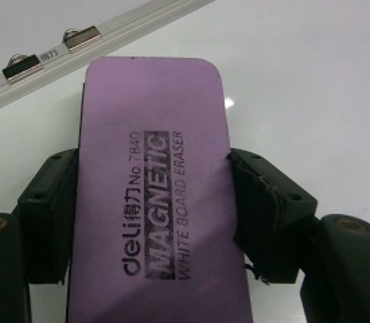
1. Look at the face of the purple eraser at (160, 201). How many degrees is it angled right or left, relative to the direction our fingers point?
1° right
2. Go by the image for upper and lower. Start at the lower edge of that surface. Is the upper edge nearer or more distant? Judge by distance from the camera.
more distant
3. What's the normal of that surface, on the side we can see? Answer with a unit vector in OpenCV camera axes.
[0.20, -0.38, -0.90]
